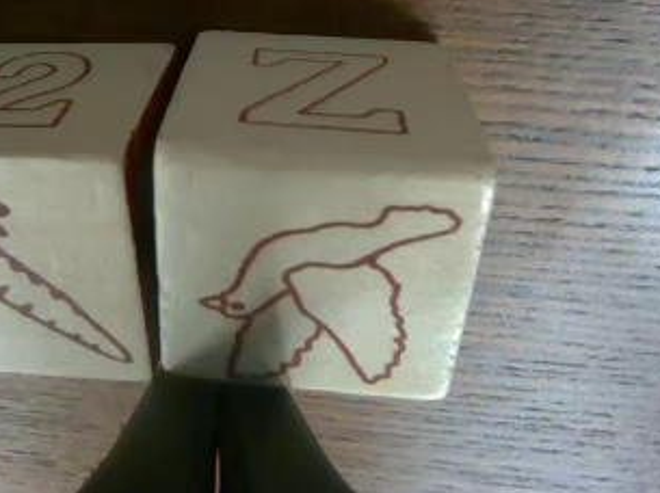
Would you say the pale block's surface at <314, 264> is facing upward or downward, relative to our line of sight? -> Down
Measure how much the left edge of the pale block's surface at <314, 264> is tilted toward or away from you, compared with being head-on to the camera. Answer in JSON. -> {"direction": "toward", "degrees": 1}
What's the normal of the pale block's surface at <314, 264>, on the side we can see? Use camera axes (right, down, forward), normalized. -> (0.03, 0.61, -0.79)
